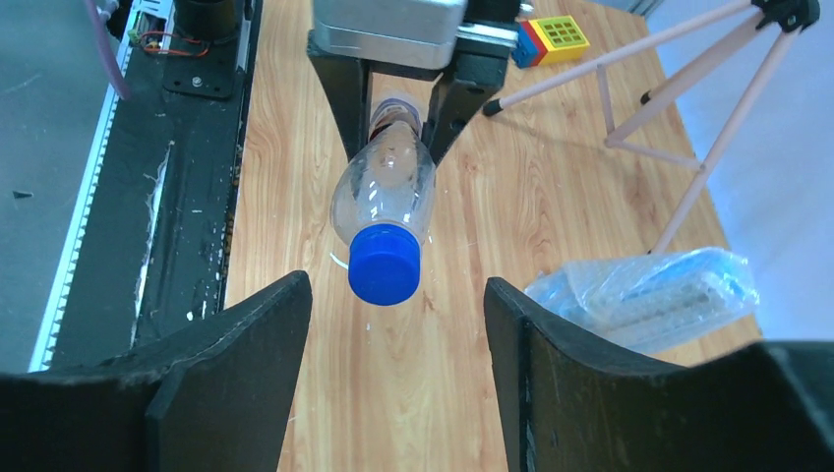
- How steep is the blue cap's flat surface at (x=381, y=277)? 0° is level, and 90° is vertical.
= 54°.
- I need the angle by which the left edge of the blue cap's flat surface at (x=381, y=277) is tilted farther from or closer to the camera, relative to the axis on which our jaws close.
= 2° closer to the camera.
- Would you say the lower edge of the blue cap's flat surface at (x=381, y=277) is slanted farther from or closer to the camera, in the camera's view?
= Farther from the camera.
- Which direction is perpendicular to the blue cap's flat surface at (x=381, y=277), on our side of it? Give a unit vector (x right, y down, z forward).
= (0.03, 0.48, -0.88)
